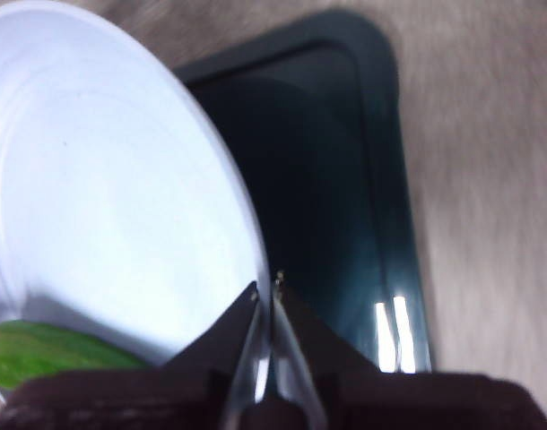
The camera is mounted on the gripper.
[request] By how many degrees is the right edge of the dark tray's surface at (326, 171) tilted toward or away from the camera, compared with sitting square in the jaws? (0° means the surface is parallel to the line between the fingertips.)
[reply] 29° toward the camera.
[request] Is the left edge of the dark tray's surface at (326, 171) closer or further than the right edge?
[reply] Further.
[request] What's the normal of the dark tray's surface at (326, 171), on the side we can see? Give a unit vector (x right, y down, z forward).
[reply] [-0.47, 0.13, -0.87]
